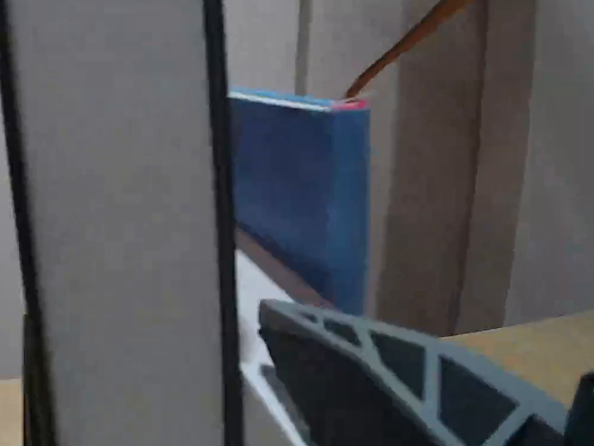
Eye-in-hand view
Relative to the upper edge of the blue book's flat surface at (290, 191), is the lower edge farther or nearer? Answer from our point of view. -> farther
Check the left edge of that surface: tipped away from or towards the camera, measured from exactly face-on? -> away
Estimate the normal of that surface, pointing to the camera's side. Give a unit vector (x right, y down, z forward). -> [-0.77, 0.17, -0.61]
